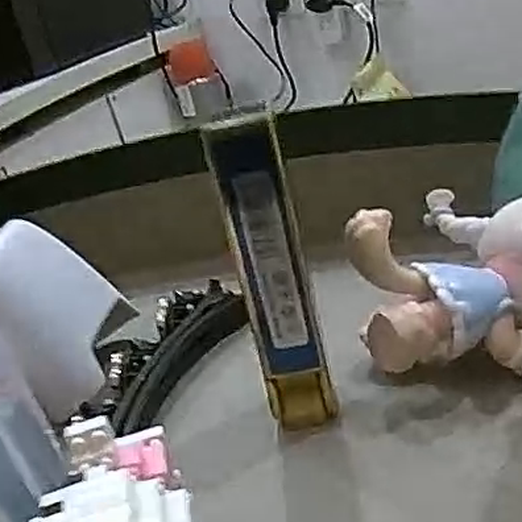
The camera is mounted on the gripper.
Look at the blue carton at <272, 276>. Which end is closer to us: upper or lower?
The upper end.
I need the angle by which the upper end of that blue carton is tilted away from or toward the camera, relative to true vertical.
3° away from the camera.
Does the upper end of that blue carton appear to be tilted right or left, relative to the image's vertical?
Left.
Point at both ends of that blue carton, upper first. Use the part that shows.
<237, 124> and <306, 431>
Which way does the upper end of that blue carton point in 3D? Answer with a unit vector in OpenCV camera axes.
[-0.21, -0.92, -0.33]
